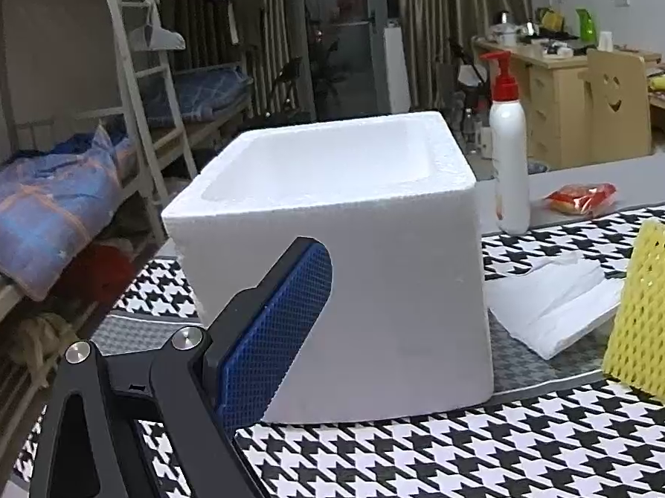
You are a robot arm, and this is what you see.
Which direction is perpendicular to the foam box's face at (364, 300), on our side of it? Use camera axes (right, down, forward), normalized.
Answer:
(-0.10, 0.49, -0.87)
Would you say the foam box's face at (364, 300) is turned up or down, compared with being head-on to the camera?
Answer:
Down.
